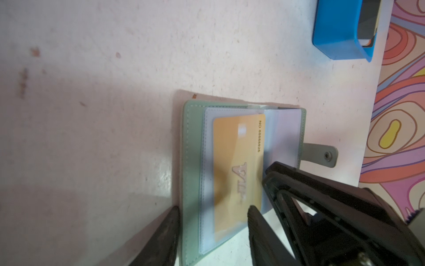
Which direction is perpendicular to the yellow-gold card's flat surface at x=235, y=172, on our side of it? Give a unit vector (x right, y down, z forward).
(0.57, 0.16, -0.81)
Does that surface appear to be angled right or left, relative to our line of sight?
Right
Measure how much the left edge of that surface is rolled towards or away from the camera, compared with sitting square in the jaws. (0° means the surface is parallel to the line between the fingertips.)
35 degrees towards the camera
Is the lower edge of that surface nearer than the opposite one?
No
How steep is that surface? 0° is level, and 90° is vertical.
1 degree
